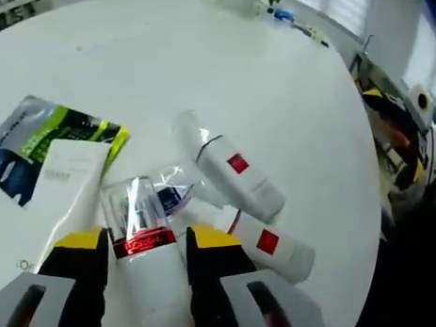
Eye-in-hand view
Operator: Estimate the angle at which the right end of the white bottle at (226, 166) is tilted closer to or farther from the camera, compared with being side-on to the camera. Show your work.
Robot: Ends: right (274, 216); left (174, 119)
Axis, left to right (right, down, forward): (0.69, 0.65, -0.32)
Result: closer by 18 deg
